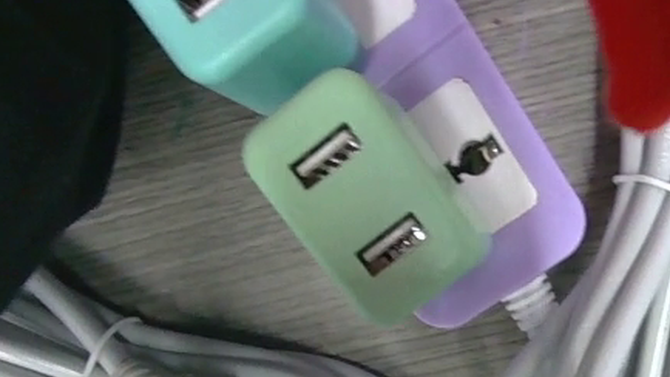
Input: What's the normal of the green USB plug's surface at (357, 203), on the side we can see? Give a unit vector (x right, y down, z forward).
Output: (-0.26, -0.02, -0.96)
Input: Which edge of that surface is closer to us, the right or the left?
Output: the right edge
